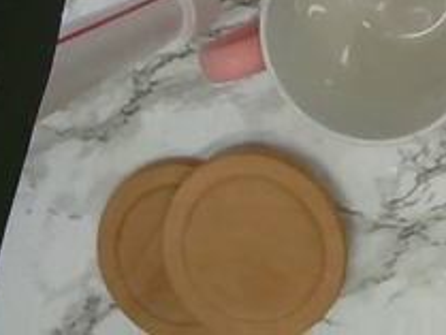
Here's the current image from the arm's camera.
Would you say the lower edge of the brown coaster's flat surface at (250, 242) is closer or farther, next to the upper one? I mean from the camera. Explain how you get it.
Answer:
Normal (right, down, forward): x=-0.28, y=0.34, z=-0.90
Result: farther
